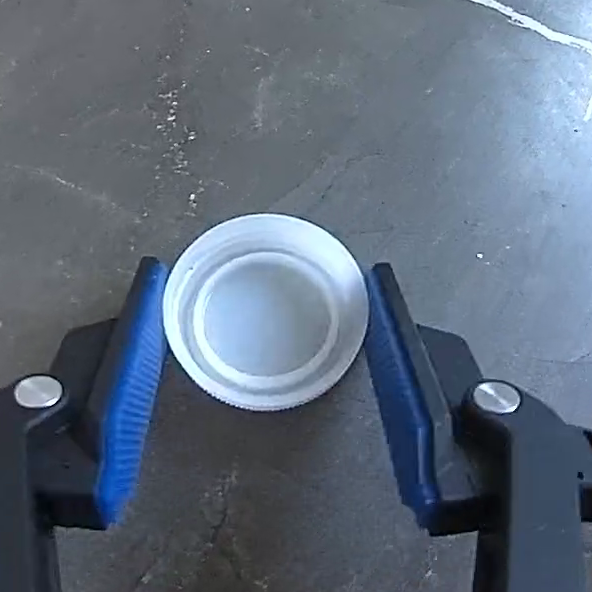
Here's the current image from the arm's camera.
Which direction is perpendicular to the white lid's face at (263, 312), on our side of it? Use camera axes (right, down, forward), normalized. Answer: [0.11, -0.19, -0.98]
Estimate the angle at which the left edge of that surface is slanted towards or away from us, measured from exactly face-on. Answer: 4° towards.
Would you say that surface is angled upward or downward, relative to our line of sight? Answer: Up.
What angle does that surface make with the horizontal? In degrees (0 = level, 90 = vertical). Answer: 10°.
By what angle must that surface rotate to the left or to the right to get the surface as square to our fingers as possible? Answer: Turn it 4° left.
